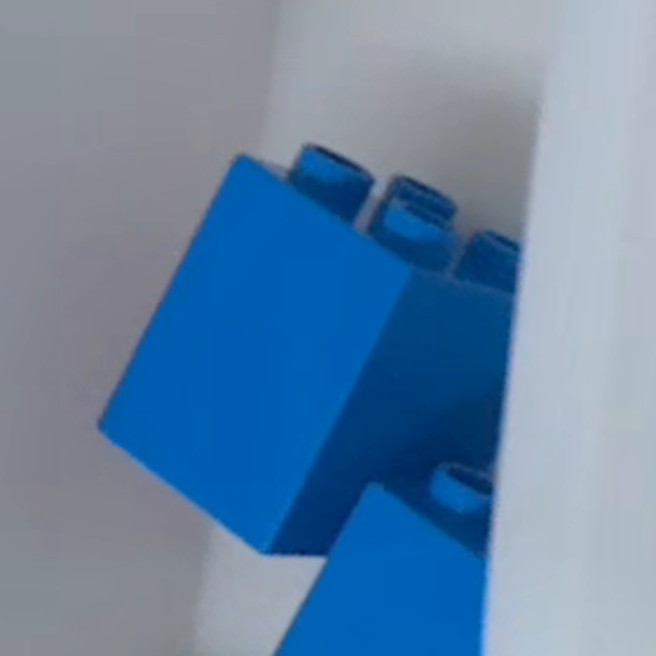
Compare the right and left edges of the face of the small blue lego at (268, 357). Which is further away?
Left

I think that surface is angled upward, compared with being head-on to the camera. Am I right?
Yes

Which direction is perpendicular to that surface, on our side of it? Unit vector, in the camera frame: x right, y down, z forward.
x=-0.63, y=-0.14, z=-0.76

